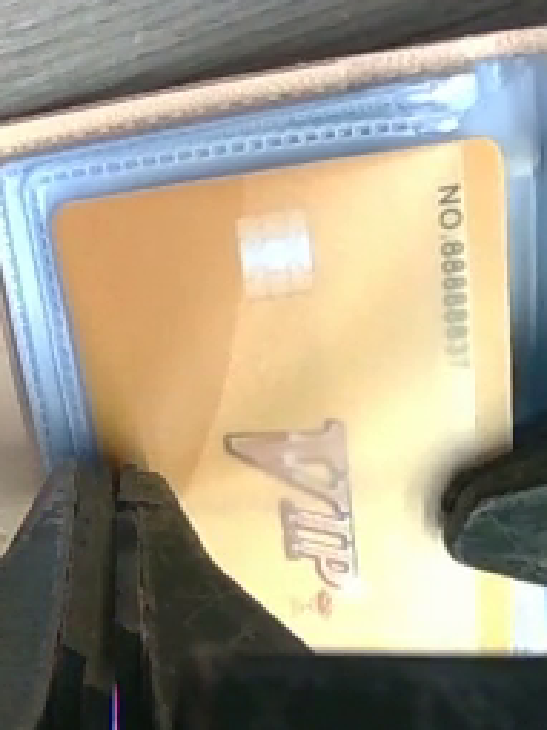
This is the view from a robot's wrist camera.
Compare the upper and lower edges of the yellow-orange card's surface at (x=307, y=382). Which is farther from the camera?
Lower
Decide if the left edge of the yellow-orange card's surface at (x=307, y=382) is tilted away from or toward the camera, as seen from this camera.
Toward
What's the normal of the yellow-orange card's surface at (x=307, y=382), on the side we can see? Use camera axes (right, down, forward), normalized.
[0.13, 0.40, -0.91]
